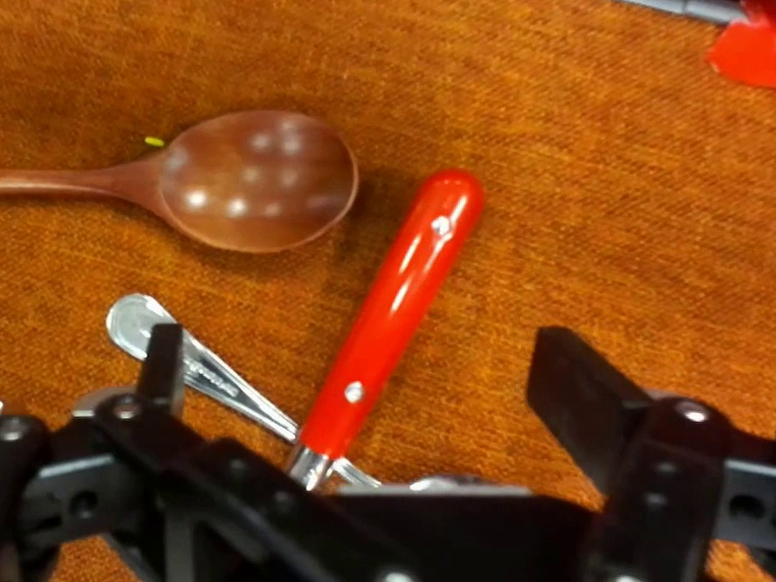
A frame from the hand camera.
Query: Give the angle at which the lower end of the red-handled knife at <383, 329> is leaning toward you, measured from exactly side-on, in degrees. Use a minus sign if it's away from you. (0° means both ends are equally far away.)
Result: -4
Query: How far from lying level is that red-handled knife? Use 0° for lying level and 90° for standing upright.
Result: 6 degrees.
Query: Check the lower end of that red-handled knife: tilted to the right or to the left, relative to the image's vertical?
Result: Left.
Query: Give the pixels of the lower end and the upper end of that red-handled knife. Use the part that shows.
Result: <301, 483> and <467, 173>
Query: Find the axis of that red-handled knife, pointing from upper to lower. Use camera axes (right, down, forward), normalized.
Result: (-0.46, 0.89, 0.00)
